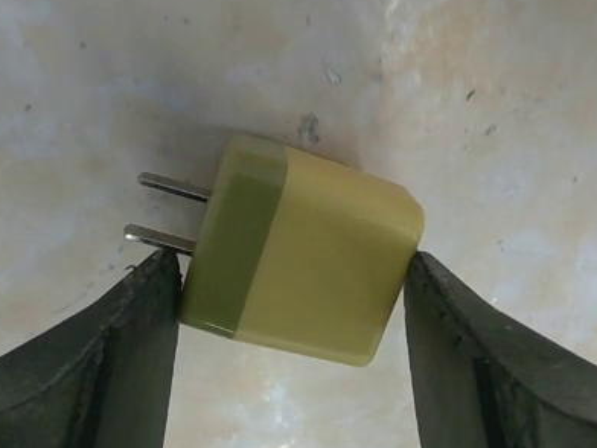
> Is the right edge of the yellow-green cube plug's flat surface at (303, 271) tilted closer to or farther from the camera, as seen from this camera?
Farther.
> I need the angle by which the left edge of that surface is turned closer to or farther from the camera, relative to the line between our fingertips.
Closer by 7 deg.
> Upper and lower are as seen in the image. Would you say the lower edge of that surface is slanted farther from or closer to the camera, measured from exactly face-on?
Farther.
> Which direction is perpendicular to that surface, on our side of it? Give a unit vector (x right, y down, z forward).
[0.14, 0.37, -0.92]
